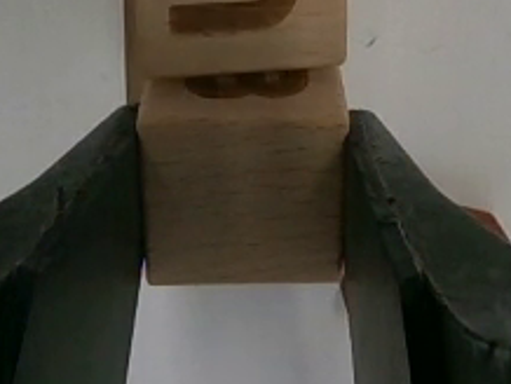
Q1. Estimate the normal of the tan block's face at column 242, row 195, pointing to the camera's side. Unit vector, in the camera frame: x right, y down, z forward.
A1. x=0.04, y=0.50, z=-0.87

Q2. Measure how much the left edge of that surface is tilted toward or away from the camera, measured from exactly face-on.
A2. Toward the camera by 2 deg

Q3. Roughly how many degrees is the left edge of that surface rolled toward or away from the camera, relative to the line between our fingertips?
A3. Toward the camera by 5 deg

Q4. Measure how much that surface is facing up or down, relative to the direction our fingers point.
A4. Up by 31 deg

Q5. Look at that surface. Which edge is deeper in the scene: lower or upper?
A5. The lower edge

